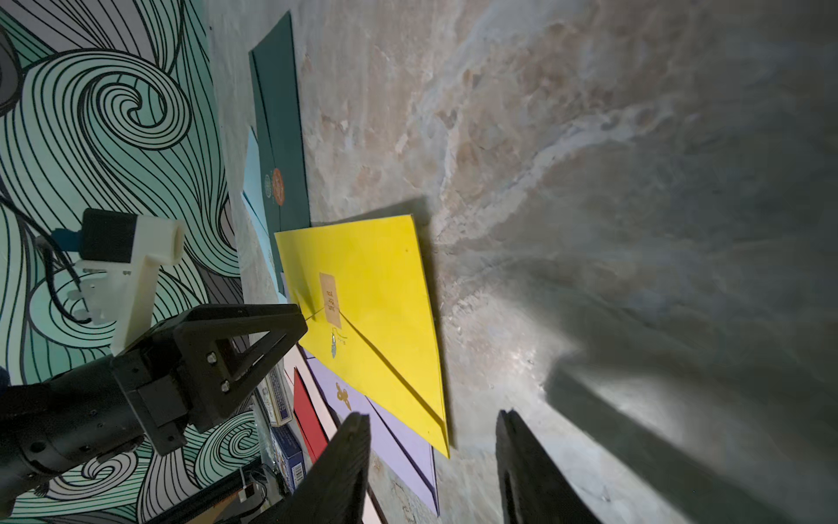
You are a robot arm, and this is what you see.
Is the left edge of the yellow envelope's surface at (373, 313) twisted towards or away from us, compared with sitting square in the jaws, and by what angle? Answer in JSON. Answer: {"direction": "away", "degrees": 47}
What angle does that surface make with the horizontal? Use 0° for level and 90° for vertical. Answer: 1 degree
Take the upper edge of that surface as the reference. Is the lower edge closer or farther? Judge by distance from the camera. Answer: Farther
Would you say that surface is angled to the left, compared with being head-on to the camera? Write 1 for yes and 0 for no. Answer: 1
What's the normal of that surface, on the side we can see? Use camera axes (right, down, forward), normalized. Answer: (-0.75, 0.18, -0.63)
